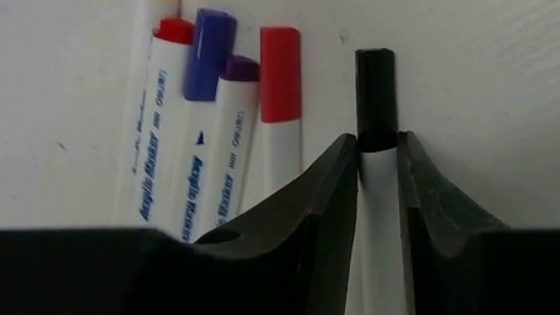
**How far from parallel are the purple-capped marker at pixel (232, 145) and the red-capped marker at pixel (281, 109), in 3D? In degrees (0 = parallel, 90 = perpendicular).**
11°

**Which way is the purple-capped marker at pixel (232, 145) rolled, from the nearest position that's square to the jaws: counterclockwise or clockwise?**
clockwise

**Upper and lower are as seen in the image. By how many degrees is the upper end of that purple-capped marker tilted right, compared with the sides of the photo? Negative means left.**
9

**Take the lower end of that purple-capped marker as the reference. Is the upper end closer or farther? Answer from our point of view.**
closer

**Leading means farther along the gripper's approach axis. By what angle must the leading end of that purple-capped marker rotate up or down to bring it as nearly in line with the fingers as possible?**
turn it down by 53°

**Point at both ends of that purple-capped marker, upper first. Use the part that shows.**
(246, 57) and (216, 238)

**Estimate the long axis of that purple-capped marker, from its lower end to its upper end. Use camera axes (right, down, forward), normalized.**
[0.16, -0.90, -0.42]

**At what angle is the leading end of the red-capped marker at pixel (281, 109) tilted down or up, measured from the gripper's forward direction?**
up by 52°

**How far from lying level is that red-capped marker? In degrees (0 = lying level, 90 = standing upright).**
4°

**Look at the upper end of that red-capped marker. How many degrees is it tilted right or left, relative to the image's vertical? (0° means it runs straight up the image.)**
0°

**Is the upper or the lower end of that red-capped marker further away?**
lower

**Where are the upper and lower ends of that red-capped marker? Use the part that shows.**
(281, 26) and (282, 193)

